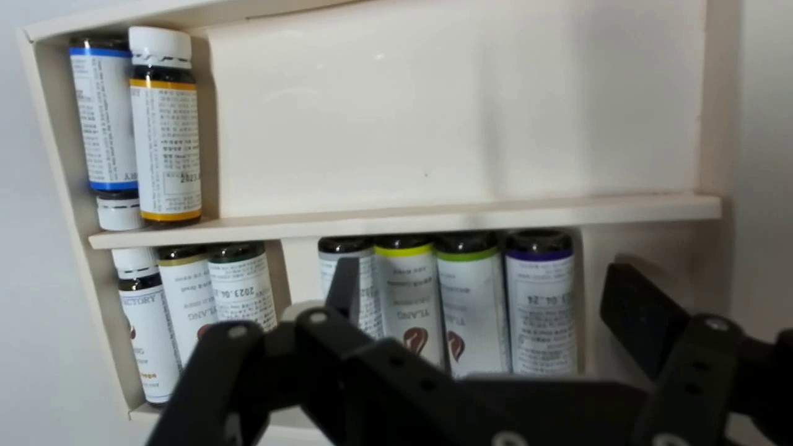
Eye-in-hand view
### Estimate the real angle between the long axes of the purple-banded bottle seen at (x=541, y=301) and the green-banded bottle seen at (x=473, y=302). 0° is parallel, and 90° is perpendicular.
2 degrees

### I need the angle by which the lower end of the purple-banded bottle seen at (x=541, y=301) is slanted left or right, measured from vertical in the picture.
Right by 3 degrees

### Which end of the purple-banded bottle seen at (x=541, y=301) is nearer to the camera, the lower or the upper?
The upper end

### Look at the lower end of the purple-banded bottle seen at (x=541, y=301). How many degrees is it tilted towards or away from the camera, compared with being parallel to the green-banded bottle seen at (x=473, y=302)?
Towards the camera by 1 degree

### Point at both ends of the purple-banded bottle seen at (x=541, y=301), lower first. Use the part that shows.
(x=545, y=376) and (x=537, y=229)

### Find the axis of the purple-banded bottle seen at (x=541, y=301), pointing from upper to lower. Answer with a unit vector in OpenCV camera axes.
x=0.10, y=0.98, z=0.16

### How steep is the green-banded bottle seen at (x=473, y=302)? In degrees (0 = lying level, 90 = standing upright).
1 degree

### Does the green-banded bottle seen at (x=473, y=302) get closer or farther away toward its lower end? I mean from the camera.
Farther away

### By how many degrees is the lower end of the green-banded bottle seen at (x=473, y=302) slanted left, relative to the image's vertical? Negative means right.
-7

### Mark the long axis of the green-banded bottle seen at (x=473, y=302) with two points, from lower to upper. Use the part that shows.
(x=482, y=375) and (x=465, y=233)

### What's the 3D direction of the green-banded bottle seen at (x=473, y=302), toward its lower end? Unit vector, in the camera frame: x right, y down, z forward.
x=0.14, y=0.98, z=0.16

